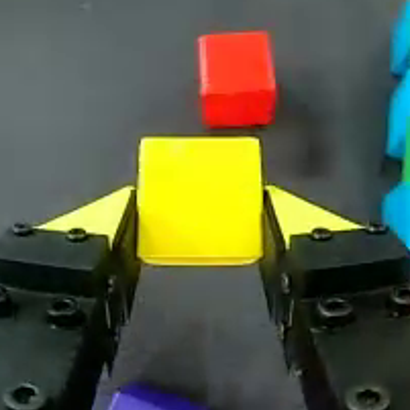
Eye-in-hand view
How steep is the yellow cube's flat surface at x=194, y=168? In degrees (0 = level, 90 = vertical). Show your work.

Normal (right, down, forward): (0.07, -0.41, -0.91)
Up: (-0.05, -0.28, -0.96)
Result: 10 degrees.

